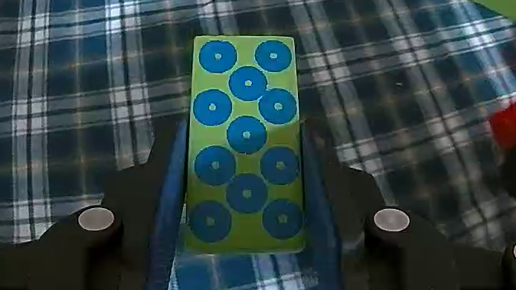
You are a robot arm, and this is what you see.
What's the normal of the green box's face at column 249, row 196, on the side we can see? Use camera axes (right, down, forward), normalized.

x=0.07, y=-0.13, z=-0.99

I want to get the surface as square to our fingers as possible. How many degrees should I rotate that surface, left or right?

turn it 2° left

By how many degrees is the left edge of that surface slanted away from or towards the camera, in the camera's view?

3° towards the camera

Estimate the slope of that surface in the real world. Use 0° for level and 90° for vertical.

14°

